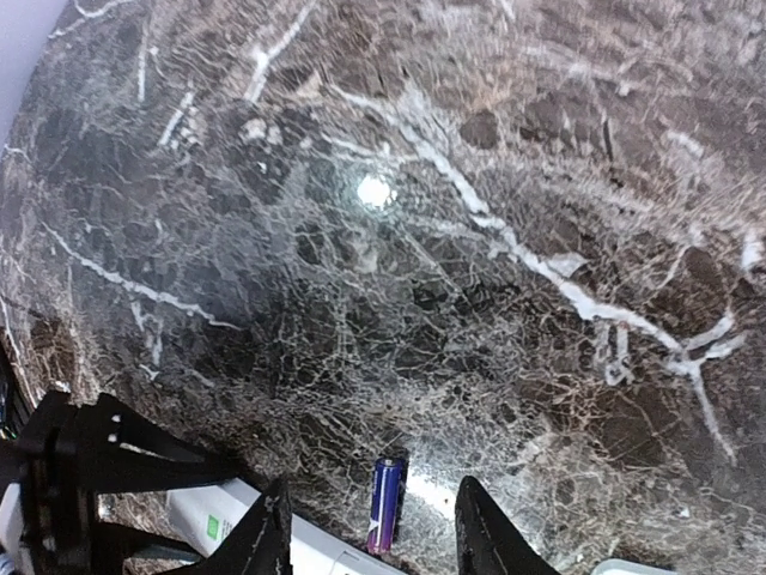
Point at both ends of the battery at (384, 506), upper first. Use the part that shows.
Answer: (389, 458) and (378, 554)
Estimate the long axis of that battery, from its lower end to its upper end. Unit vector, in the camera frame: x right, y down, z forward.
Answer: [0.08, -1.00, -0.05]
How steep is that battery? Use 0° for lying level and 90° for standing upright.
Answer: 3 degrees.
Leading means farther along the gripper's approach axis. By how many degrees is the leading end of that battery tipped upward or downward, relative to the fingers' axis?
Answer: Up by 68 degrees.
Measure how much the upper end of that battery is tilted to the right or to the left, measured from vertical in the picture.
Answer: Right by 7 degrees.
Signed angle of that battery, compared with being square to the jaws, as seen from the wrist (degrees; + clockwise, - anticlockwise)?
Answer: 6
